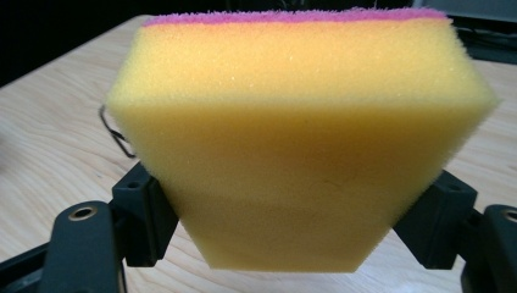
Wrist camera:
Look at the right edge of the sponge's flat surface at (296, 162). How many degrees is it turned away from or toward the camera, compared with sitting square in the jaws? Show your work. Normal (right, down, forward): (-0.07, 0.77, -0.63)
Line between the fingertips: (1.00, 0.01, 0.01)
Result: 4 degrees toward
